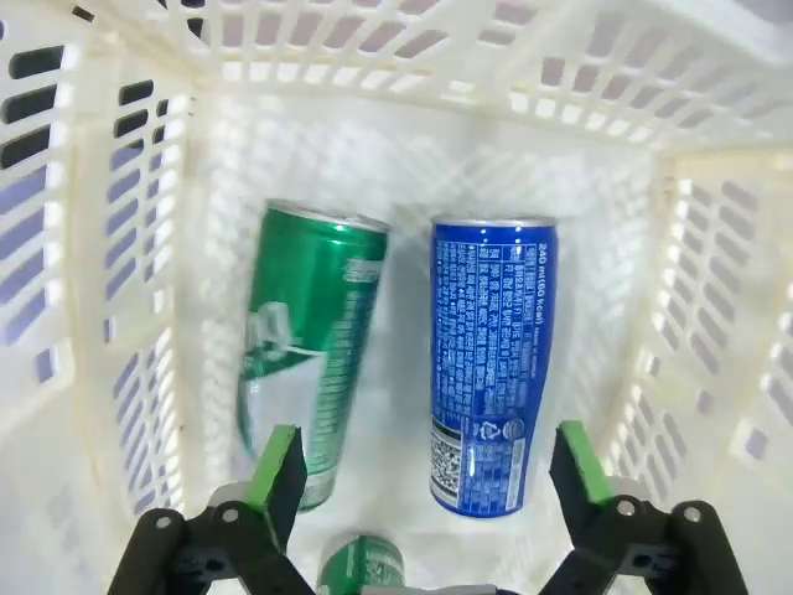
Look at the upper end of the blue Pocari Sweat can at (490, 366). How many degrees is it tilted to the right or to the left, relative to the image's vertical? to the right by 7°
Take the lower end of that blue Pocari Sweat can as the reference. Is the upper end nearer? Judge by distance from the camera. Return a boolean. true
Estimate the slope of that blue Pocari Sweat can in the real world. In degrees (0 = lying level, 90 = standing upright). 3°
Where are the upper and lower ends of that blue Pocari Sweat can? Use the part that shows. (504, 215) and (469, 516)
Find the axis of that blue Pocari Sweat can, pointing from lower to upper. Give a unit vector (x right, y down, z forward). [0.05, -0.98, -0.19]
